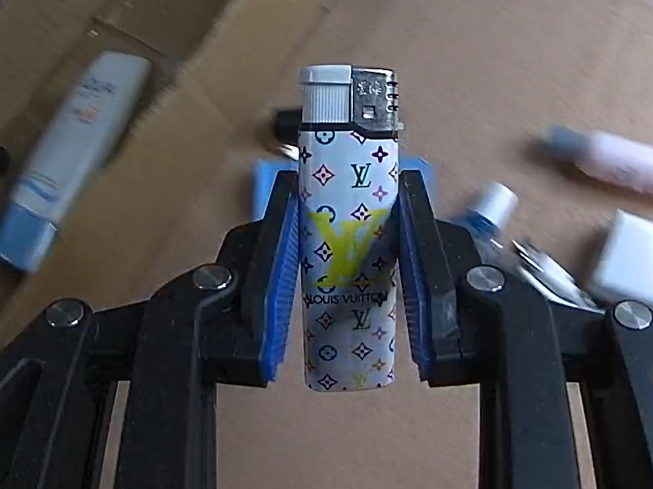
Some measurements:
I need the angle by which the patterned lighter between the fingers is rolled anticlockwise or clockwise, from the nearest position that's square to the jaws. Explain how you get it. Ends: upper (346, 65); lower (348, 391)
Axis, lower to upper (right, down, forward): x=-0.01, y=-0.97, z=-0.24
Fingers: x=0.04, y=-0.59, z=0.80
Result: 0 degrees.
